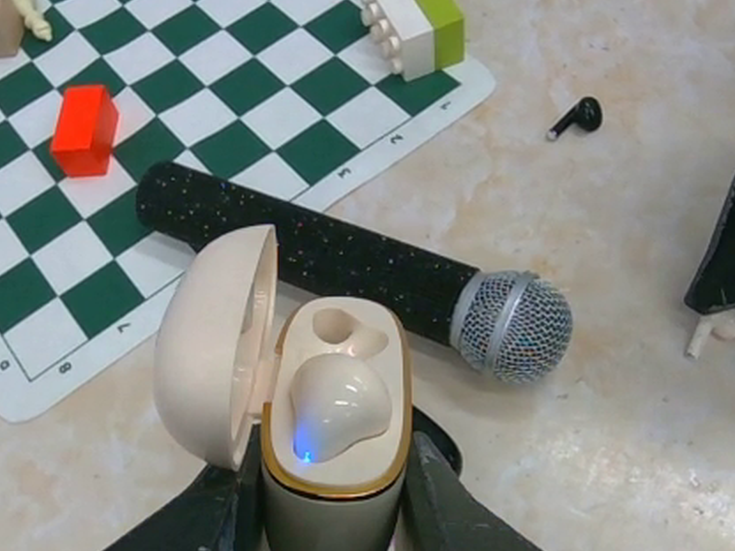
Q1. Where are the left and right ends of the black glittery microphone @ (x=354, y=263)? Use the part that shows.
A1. (x=141, y=177) and (x=565, y=349)

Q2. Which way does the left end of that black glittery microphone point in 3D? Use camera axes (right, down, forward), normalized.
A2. [-0.85, -0.35, 0.40]

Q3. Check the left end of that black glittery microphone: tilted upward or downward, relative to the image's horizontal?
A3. up

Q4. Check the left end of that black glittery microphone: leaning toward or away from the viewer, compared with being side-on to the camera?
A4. away

